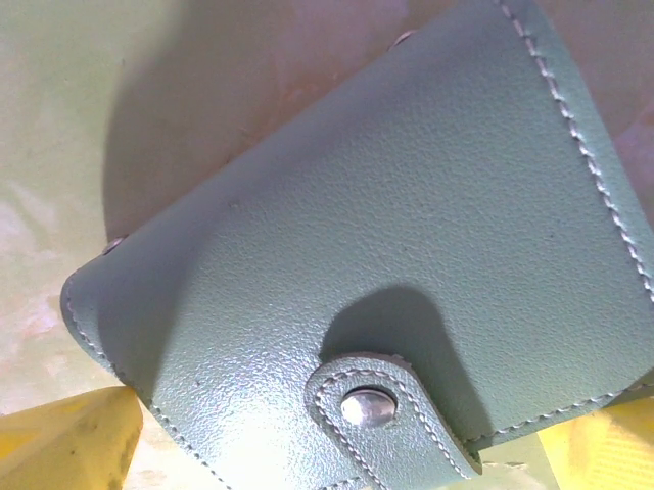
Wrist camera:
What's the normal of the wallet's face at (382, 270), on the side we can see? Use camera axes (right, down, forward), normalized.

[-0.11, 0.30, -0.95]

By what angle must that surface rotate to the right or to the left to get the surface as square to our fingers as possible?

turn it 6° to the right

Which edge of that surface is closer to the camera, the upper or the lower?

the upper edge

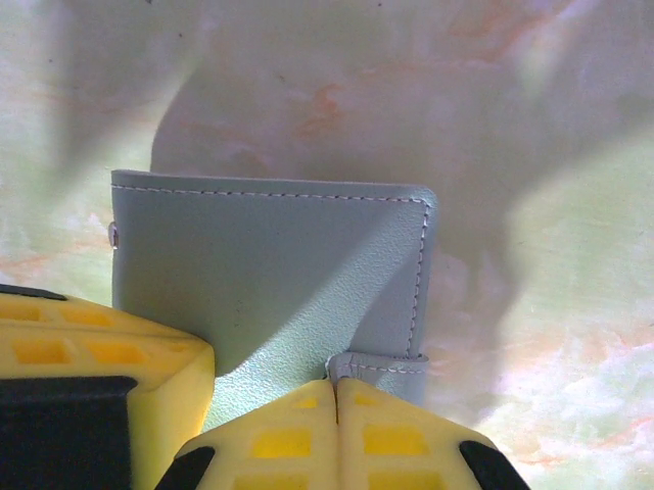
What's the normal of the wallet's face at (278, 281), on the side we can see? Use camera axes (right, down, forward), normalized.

[0.00, 0.21, -0.98]

